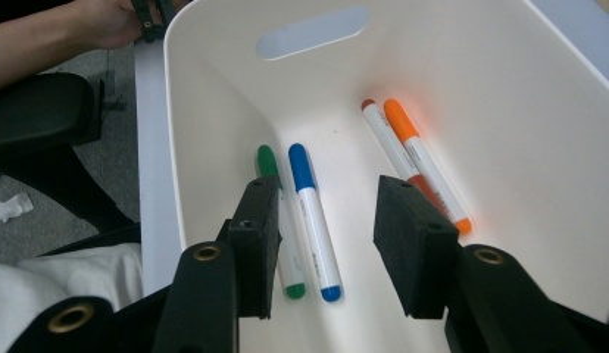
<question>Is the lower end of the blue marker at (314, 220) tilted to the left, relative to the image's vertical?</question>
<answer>no</answer>
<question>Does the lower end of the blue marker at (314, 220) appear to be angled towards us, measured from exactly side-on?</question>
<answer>yes</answer>
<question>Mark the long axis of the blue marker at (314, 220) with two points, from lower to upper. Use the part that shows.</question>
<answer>(334, 301) and (295, 144)</answer>
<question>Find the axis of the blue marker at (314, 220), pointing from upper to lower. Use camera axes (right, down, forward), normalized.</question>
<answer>(0.22, 0.90, -0.38)</answer>
